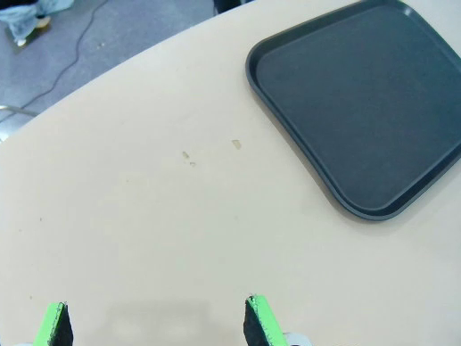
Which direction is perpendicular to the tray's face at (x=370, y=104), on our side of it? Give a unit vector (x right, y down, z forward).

(-0.01, -0.34, -0.94)

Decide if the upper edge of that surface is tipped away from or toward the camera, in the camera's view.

Away

